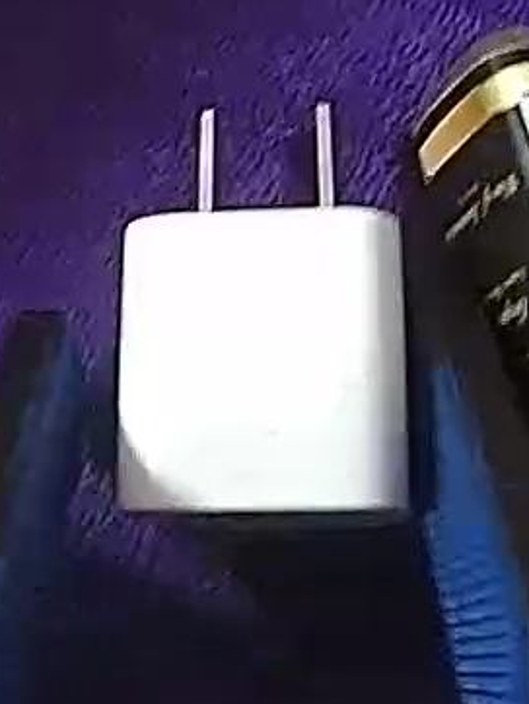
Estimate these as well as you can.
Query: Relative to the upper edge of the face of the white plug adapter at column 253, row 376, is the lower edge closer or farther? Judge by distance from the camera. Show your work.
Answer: Normal (right, down, forward): x=-0.12, y=-0.23, z=-0.97
Result: Closer.
